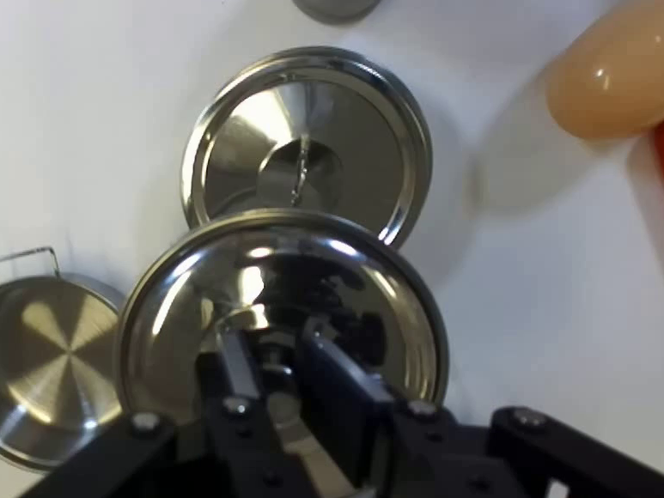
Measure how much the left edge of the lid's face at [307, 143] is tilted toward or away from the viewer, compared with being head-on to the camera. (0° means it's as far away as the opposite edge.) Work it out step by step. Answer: Normal (right, down, forward): [0.08, 0.12, -0.99]
Result: toward the viewer by 3 degrees
